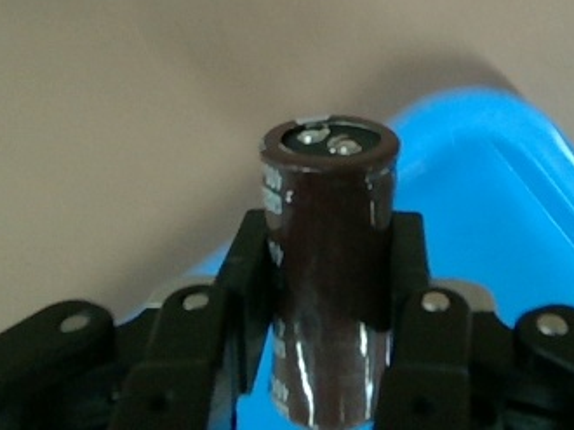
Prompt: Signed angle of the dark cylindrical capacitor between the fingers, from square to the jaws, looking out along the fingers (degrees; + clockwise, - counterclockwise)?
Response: 2

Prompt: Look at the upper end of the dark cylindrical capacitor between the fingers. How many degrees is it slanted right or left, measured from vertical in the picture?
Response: 0°

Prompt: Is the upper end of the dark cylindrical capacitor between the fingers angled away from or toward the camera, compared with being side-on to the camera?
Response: Toward the camera

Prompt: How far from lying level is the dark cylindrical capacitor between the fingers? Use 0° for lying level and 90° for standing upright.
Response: 3°

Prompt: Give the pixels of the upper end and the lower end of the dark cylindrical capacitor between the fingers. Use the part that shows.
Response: (331, 117) and (330, 428)

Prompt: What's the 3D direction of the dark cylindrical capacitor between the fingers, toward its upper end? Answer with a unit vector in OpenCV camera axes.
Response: [-0.02, -0.91, -0.42]

